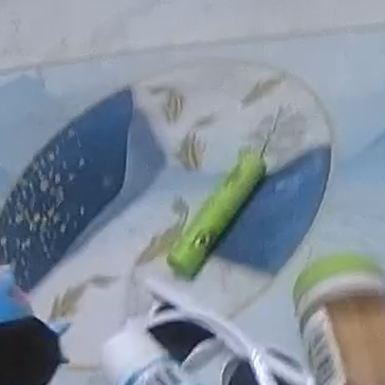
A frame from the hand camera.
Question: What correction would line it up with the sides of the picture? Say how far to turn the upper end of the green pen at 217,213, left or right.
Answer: Turn it 37 deg left.

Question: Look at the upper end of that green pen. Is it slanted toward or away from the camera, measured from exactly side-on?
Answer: Away.

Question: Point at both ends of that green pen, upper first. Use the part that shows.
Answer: 264,152 and 171,275

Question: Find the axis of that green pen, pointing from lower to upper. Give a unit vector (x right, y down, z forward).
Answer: (0.59, -0.72, 0.36)

